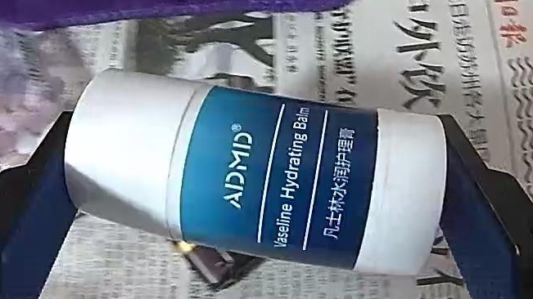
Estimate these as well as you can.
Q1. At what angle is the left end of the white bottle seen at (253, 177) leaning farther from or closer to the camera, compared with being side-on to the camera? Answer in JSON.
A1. {"direction": "farther", "degrees": 5}

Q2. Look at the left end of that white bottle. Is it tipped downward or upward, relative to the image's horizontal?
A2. Up

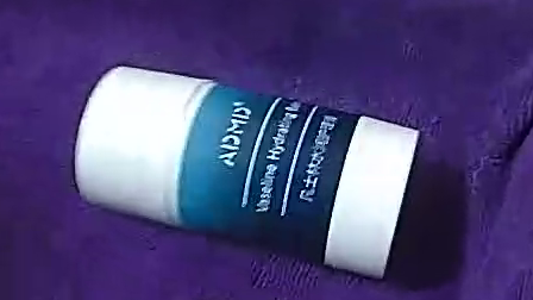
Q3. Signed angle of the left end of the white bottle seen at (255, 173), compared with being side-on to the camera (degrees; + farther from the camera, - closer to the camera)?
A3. 13

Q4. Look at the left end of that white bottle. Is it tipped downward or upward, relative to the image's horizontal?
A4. Up

